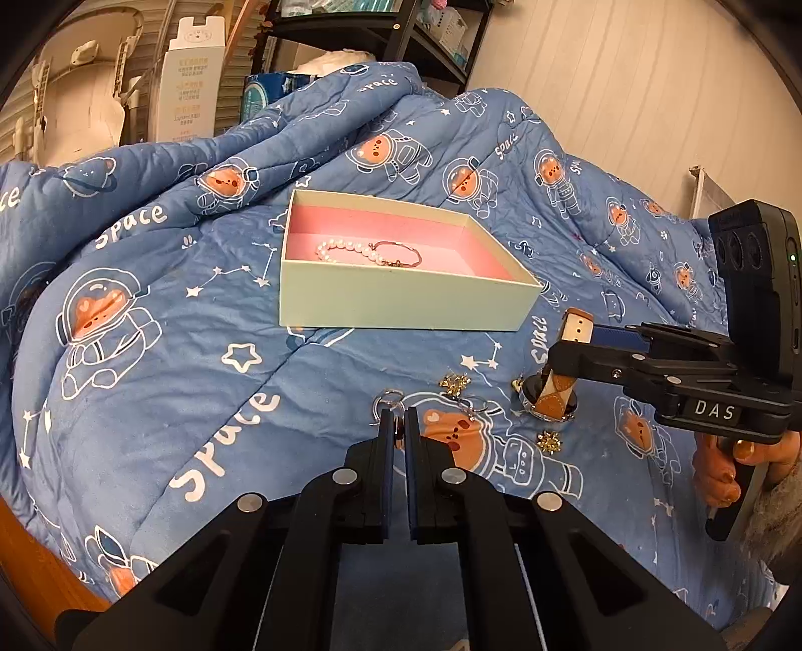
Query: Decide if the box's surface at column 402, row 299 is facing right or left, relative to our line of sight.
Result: Right.
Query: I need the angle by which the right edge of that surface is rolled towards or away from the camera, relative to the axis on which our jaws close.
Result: 15° away from the camera.
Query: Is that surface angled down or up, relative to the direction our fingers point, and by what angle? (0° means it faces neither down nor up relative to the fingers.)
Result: 29° down.
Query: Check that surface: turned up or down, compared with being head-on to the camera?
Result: Down.
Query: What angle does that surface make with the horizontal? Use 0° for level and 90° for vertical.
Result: 90°.
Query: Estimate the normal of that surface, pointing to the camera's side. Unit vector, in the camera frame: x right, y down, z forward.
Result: x=0.26, y=0.65, z=-0.72
